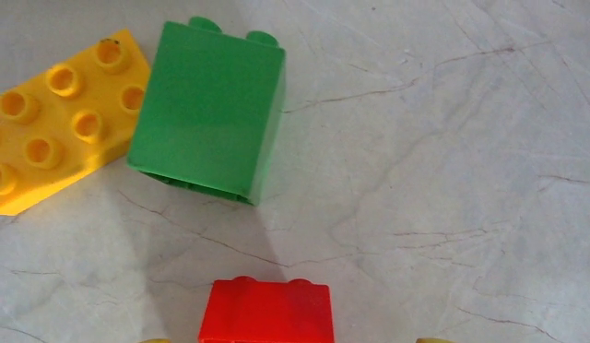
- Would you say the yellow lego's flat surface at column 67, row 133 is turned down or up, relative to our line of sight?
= up
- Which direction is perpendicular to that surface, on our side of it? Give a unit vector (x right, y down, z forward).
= (0.00, -0.21, -0.98)
